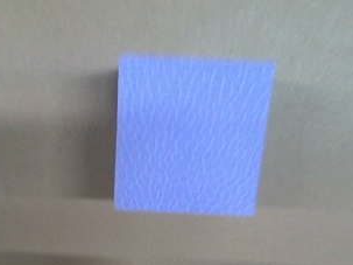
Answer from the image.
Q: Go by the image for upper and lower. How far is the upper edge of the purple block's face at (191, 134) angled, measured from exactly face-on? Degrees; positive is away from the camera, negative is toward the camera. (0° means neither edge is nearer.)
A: -3
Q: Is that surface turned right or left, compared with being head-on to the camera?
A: Right.
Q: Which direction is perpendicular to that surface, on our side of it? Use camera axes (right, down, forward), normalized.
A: x=0.11, y=0.05, z=-0.99
